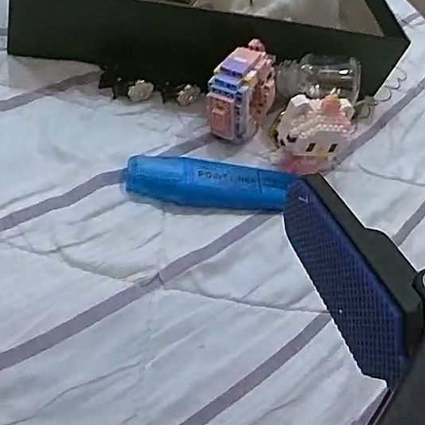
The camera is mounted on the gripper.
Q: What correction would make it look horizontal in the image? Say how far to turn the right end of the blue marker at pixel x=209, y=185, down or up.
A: Turn it up by 8°
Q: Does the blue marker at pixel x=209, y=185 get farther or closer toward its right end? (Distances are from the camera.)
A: Farther
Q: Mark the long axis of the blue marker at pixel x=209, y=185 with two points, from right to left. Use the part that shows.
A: x=295, y=195 and x=123, y=172
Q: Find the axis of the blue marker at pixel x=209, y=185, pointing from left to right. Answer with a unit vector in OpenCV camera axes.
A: (0.92, 0.12, 0.36)
